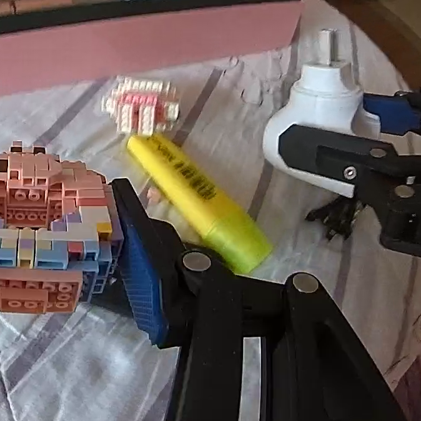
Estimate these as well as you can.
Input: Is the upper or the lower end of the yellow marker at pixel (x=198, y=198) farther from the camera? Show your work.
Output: Ends: upper (x=135, y=131); lower (x=257, y=265)
Axis, lower to upper (right, down, forward): [-0.66, -0.70, 0.27]
Result: the upper end
